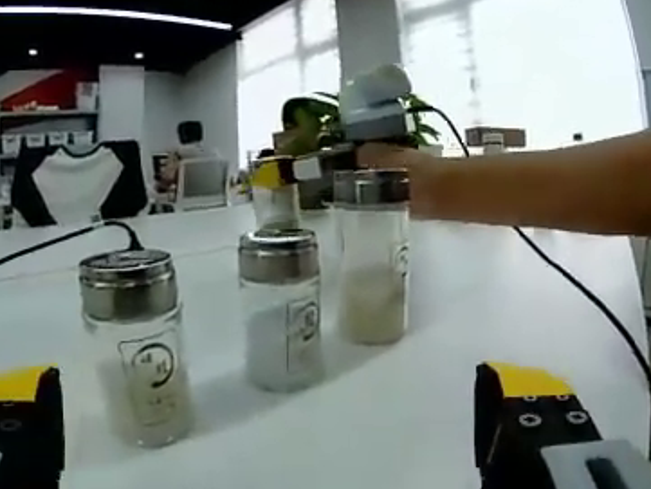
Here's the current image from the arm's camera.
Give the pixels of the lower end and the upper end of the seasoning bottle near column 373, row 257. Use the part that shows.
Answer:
column 372, row 343 and column 370, row 170
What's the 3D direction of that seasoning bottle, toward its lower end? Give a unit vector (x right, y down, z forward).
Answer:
[0.04, 0.98, 0.19]
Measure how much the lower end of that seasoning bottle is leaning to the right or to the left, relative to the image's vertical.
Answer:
right by 1 deg
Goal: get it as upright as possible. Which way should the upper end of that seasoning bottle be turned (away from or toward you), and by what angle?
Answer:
0 deg
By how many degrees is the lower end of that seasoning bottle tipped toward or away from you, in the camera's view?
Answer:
away by 14 deg
